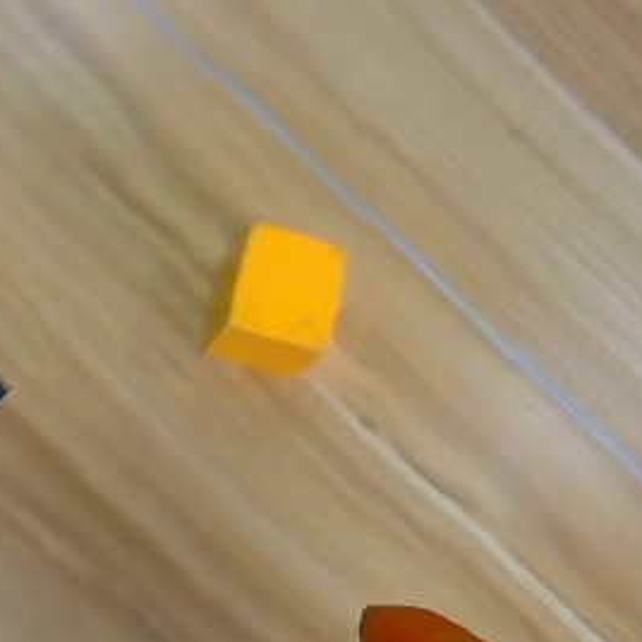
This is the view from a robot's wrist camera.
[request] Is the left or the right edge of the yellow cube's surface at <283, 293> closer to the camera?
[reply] the left edge
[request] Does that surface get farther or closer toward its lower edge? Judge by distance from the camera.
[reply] closer
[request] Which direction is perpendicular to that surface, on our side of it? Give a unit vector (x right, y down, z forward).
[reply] (0.36, -0.26, -0.90)
